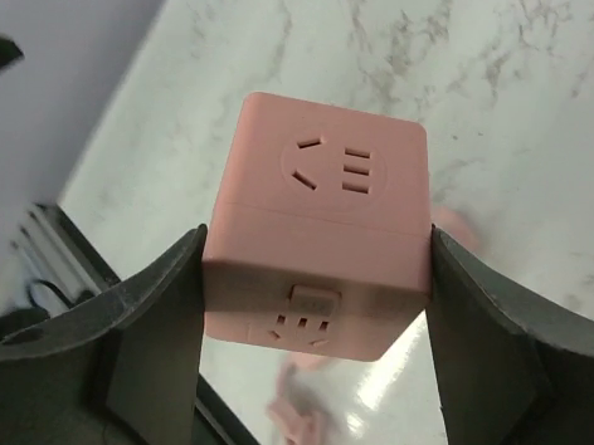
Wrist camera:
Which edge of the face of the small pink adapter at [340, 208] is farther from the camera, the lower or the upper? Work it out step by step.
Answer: Normal (right, down, forward): (0.12, -0.41, -0.90)
Result: the upper edge
